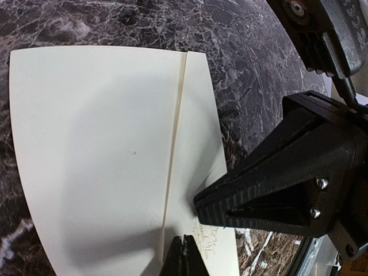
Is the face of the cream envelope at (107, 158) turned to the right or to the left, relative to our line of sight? To the right
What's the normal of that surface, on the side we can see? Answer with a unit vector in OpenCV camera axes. [0.60, -0.10, -0.79]
